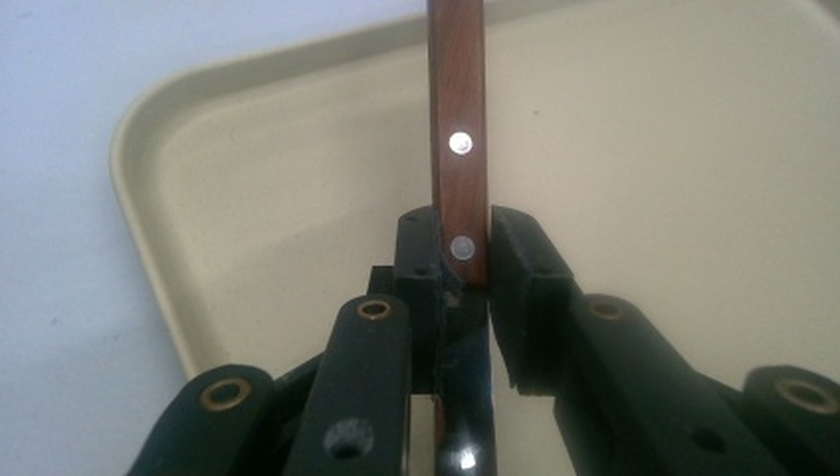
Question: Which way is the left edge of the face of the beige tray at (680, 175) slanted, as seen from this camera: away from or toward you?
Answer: toward me

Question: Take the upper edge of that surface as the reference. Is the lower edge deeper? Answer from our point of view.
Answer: no

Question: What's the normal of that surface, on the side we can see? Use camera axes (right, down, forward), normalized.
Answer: x=0.20, y=-0.38, z=-0.90

